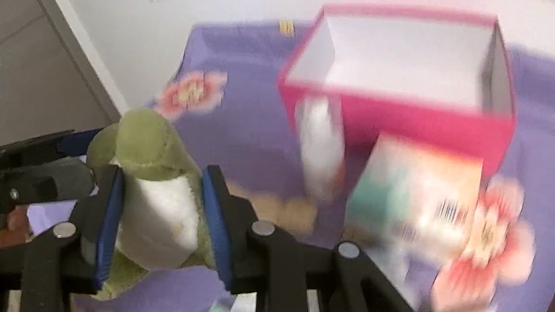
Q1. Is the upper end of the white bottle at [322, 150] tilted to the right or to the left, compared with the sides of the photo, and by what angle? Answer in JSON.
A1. {"direction": "left", "degrees": 5}

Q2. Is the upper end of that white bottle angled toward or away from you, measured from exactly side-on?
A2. toward

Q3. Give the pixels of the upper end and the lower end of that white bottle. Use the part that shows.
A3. [316, 96] and [324, 203]

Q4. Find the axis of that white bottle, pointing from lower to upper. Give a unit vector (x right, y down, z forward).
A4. [-0.16, -0.82, -0.55]

